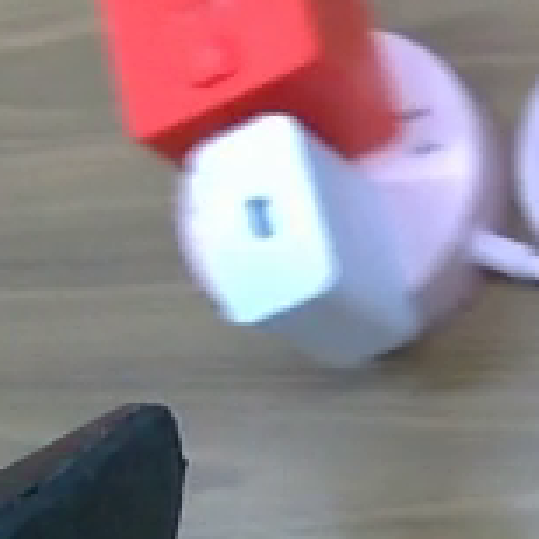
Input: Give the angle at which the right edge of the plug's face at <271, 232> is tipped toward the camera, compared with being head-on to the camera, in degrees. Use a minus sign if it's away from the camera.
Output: 30
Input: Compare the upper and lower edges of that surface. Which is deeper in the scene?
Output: Upper.
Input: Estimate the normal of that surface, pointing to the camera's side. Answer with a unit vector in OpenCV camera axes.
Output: (-0.47, -0.27, -0.84)
